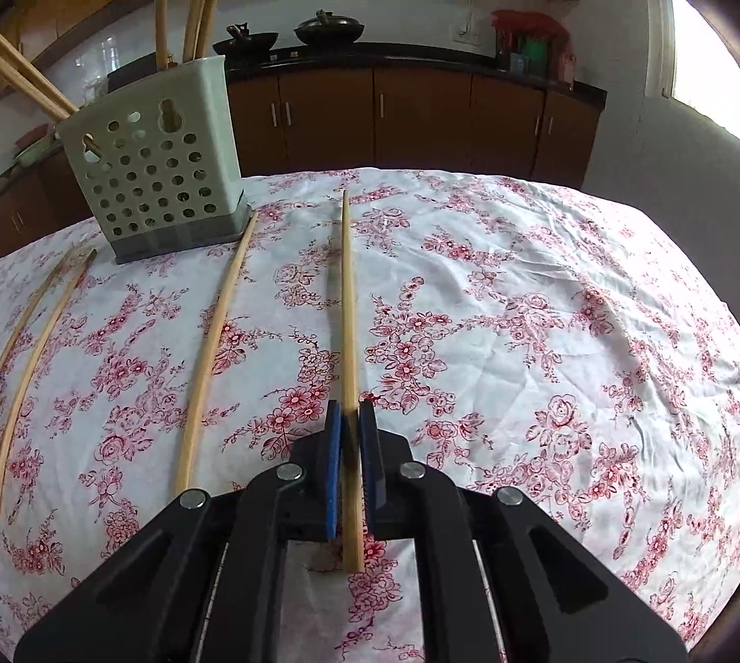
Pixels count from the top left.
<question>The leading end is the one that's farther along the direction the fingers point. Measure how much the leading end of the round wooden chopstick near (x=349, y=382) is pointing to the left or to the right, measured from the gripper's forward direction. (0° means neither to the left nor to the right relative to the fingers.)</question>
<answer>2 degrees to the left</answer>
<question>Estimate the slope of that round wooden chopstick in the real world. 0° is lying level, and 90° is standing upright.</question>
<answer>0 degrees</answer>
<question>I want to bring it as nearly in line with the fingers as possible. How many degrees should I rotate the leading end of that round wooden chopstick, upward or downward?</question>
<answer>turn it 34 degrees downward</answer>
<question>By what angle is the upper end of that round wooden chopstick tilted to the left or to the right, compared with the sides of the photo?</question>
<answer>1 degree to the left</answer>
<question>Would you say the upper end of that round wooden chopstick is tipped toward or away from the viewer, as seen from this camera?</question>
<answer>away from the viewer</answer>
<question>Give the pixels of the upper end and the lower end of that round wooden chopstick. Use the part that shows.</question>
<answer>(x=345, y=189) and (x=354, y=572)</answer>
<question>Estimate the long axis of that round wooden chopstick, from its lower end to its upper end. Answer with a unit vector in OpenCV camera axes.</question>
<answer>[-0.06, -0.76, 0.65]</answer>
